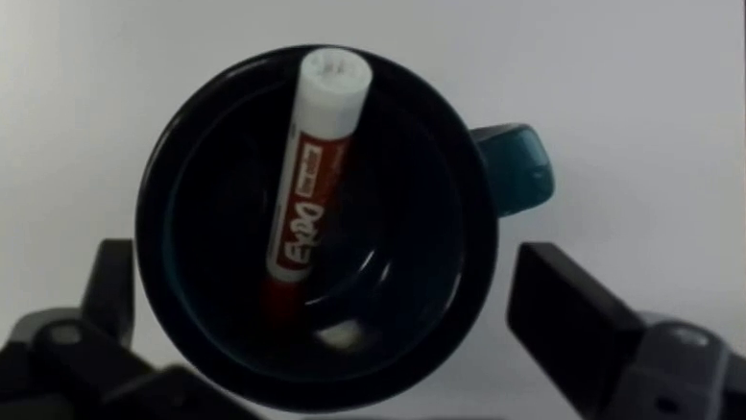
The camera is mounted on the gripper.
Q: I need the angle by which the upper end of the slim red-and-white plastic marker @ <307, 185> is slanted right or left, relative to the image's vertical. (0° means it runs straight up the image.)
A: 13° right.
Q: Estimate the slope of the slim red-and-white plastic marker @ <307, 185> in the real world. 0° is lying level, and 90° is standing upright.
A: 45°.
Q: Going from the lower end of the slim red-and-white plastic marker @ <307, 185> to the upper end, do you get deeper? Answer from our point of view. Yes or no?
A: No.
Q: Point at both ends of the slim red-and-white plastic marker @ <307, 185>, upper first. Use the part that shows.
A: <339, 48> and <275, 320>
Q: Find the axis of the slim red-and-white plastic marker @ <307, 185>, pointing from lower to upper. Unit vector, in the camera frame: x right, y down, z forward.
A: (0.23, -0.66, -0.71)
